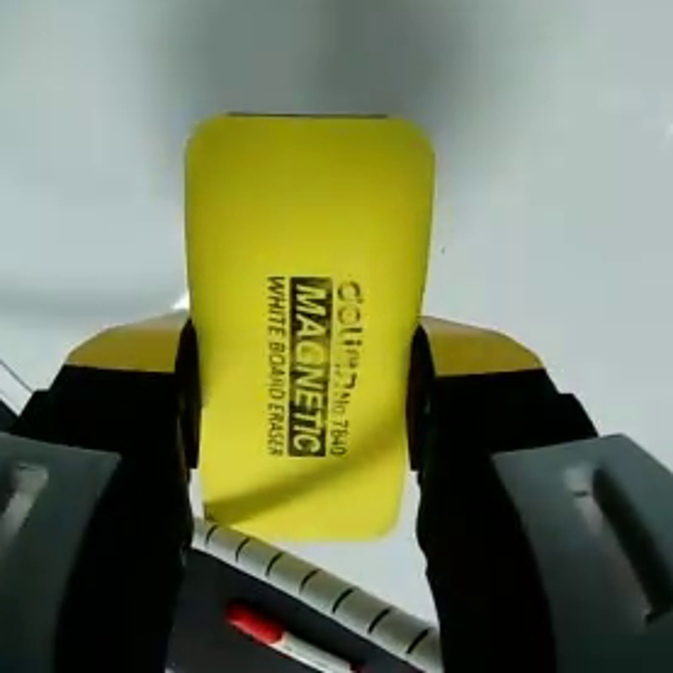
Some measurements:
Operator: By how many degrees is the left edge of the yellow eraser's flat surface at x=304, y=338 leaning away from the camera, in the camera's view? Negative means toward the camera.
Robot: -1
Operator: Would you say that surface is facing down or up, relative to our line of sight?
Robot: down
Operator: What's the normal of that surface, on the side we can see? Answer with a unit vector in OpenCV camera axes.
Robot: x=0.08, y=0.40, z=-0.91
